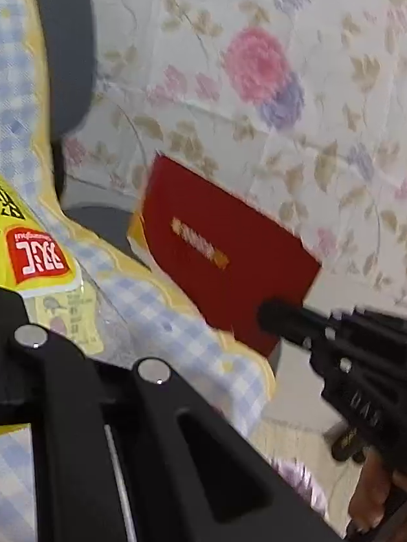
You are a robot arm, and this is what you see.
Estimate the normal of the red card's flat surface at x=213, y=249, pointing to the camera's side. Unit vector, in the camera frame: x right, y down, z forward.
(-0.54, 0.12, -0.83)
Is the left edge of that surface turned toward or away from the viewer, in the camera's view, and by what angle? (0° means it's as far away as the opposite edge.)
away from the viewer by 31°
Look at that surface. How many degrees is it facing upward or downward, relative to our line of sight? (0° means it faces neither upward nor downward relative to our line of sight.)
downward by 6°
